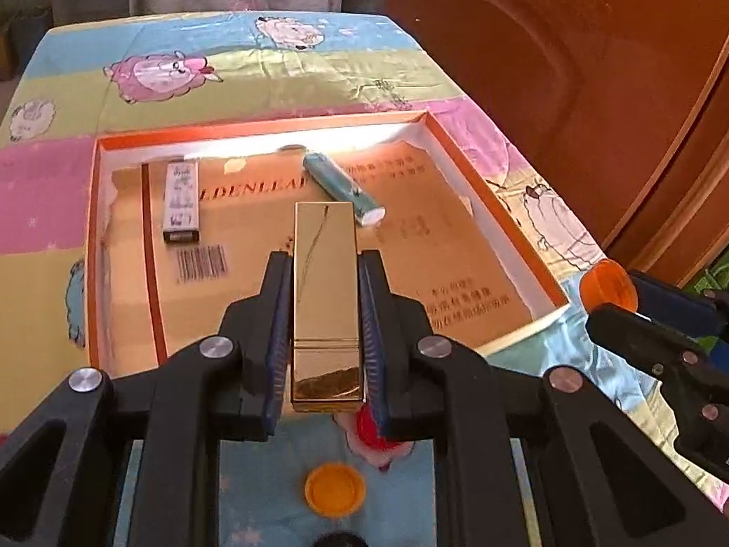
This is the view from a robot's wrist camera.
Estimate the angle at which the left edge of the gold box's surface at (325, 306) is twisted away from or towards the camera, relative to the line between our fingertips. towards by 1 degree
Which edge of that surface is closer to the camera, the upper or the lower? lower
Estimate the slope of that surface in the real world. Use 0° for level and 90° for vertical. 15 degrees
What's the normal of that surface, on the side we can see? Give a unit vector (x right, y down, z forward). [0.10, -0.37, -0.92]
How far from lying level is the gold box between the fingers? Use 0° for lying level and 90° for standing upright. 13 degrees
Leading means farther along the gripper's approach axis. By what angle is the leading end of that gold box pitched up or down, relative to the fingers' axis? up by 38 degrees
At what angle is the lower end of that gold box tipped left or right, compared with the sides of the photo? right by 2 degrees
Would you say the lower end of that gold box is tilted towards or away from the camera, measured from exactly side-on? towards
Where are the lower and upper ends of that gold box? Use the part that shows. (328, 414) and (322, 201)
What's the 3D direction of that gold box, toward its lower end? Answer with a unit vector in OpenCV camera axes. [0.07, 0.93, -0.35]
